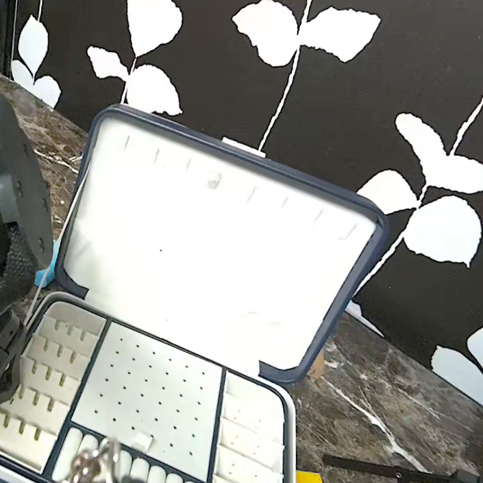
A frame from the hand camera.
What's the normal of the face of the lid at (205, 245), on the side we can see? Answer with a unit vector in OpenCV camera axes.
x=0.03, y=0.37, z=-0.93
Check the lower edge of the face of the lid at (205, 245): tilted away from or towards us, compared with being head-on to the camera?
Away
